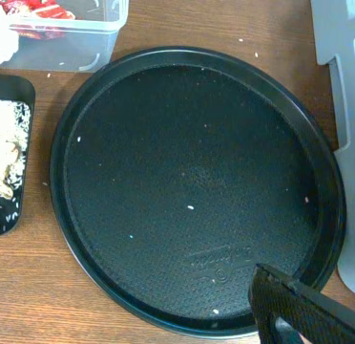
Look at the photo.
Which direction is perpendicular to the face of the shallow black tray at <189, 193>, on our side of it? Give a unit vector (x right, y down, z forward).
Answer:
[0.33, -0.32, -0.89]
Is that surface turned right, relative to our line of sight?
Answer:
yes
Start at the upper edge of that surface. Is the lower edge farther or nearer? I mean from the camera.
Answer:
nearer
